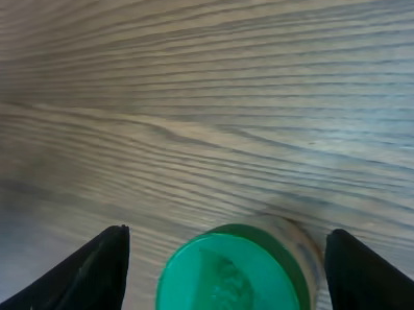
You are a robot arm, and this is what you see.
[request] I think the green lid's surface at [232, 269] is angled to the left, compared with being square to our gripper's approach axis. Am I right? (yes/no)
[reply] yes
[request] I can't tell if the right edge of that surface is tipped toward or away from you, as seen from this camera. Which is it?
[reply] toward me
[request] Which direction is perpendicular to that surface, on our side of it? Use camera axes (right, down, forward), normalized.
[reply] [-0.38, -0.16, -0.91]
